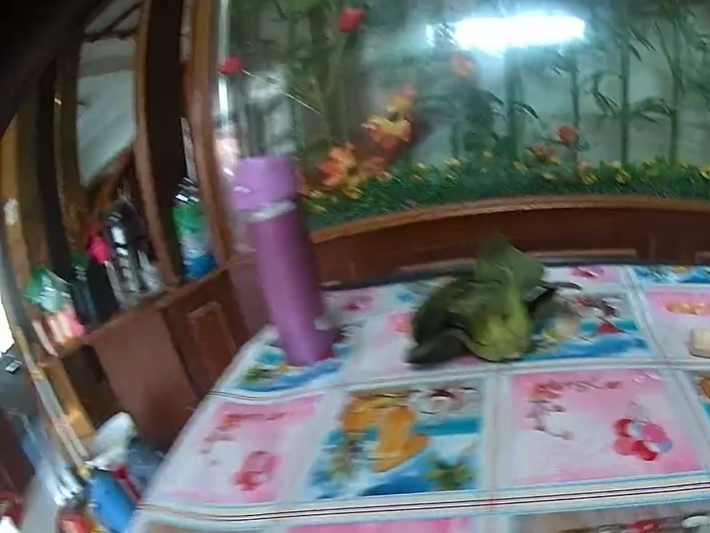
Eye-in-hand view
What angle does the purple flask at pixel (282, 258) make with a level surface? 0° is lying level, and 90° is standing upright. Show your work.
Ends: upper (262, 151); lower (312, 364)
Axis, lower to upper (right, down, forward): (-0.23, -0.94, -0.25)
Up: (-0.23, -0.94, -0.25)
Result: 90 degrees

